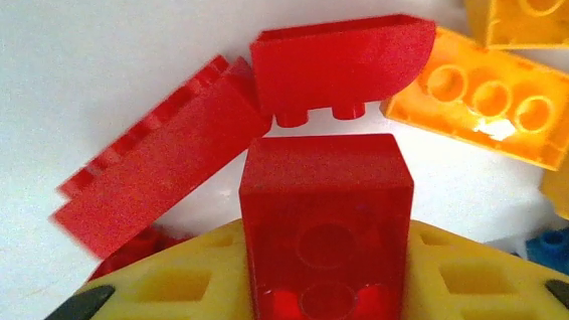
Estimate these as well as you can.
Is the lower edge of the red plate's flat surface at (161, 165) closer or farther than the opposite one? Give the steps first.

Normal (right, down, forward): [-0.03, 0.41, -0.91]
Result: Farther

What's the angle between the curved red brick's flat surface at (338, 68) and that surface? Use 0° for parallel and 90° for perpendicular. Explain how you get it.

Normal (right, down, forward): [-0.02, 0.45, -0.89]
Other normal: [-0.03, 0.41, -0.91]
Result: 3 degrees

